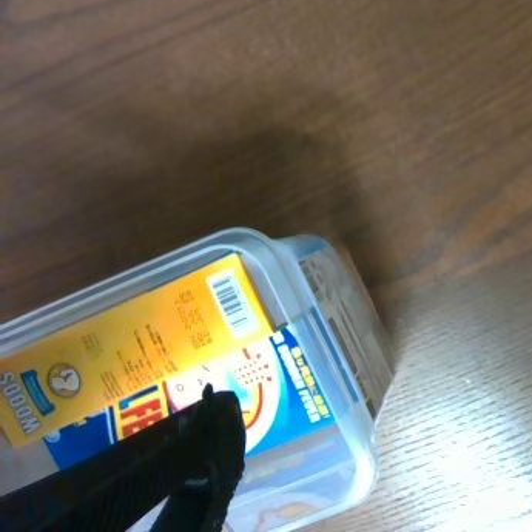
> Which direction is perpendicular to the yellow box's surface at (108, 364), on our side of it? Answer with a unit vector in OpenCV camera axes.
[-0.43, 0.18, -0.89]
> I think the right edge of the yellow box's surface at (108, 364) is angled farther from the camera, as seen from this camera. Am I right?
no
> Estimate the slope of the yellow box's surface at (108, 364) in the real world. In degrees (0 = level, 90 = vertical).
2°
